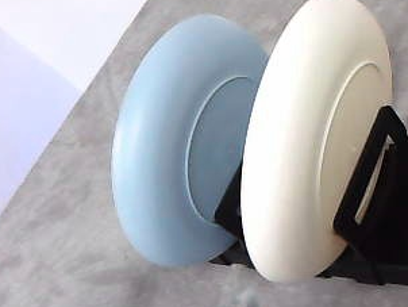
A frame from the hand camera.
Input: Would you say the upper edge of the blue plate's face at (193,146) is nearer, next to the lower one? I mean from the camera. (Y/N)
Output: Y
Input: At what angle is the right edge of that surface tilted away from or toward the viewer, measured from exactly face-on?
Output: 43 degrees away from the viewer.
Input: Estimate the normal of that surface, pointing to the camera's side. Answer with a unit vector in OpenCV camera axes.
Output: (0.69, 0.19, -0.70)
